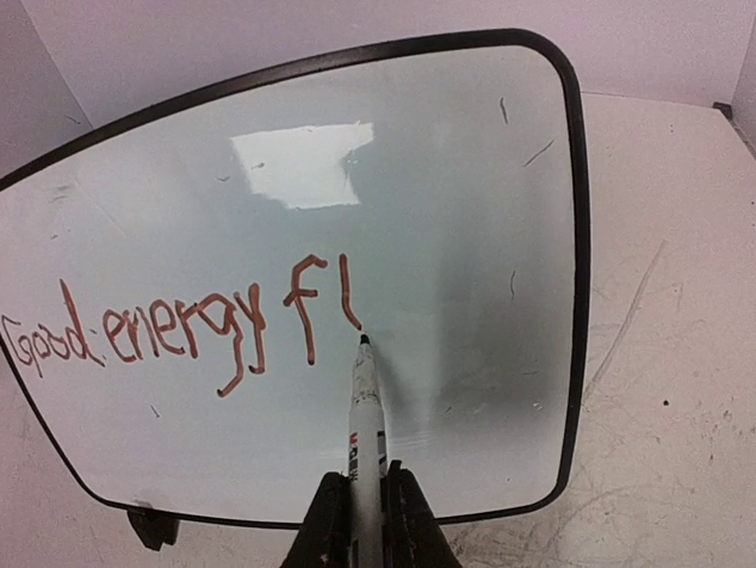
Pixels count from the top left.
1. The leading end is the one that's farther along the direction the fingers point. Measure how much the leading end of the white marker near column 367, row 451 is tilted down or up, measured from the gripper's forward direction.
7 deg down
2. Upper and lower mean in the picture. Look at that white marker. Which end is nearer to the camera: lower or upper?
Lower
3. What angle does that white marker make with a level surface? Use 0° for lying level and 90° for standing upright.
33 deg
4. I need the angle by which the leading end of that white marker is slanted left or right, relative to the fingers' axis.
1 deg left
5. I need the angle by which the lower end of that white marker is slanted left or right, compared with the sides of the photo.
1 deg right
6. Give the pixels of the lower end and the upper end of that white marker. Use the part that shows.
column 369, row 567 and column 364, row 335
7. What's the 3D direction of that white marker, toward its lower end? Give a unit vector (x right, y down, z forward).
[0.04, 0.33, -0.94]
